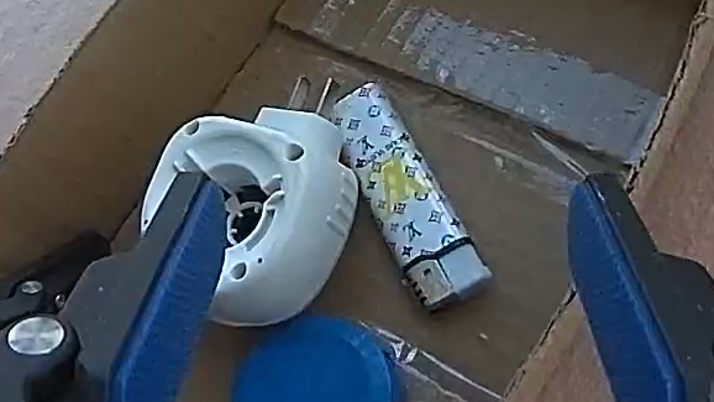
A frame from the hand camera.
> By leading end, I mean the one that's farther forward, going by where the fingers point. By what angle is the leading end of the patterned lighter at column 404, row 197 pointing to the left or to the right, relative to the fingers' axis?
28 degrees left.
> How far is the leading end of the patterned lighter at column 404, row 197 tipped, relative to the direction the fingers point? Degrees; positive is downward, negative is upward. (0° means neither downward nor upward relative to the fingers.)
-32
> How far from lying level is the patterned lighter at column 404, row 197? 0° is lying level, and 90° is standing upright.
0 degrees.
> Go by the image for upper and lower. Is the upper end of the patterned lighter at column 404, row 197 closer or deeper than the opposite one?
Deeper.
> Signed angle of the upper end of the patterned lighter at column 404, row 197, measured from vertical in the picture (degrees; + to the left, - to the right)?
27
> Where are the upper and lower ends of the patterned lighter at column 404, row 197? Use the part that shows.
column 350, row 91 and column 460, row 303
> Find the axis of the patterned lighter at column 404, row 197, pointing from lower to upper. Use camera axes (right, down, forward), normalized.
(-0.38, -0.81, 0.44)
